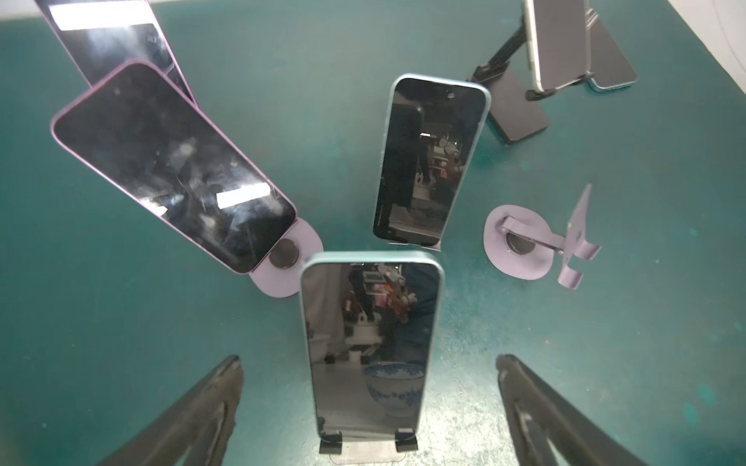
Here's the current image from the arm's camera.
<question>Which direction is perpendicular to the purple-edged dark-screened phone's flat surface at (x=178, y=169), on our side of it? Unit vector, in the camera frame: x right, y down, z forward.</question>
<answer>(0.53, 0.15, -0.84)</answer>
